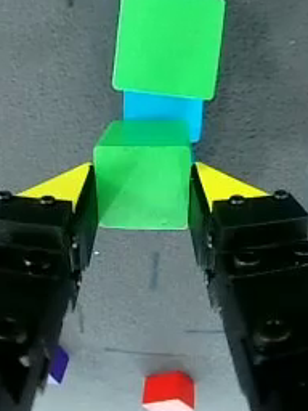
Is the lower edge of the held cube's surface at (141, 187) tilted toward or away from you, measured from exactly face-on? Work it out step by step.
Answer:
Normal (right, down, forward): (-0.02, 0.50, -0.87)
Result: away
